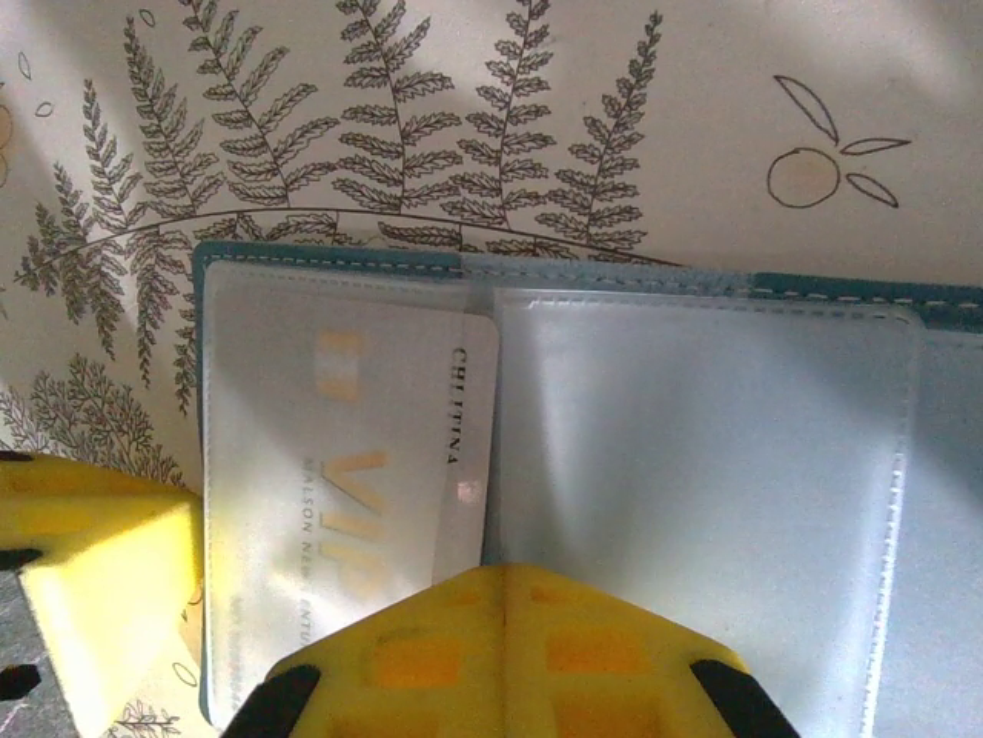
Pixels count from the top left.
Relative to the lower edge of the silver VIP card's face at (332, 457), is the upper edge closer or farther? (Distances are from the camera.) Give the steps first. Normal (right, down, forward): [-0.37, 0.10, -0.93]
Result: Closer
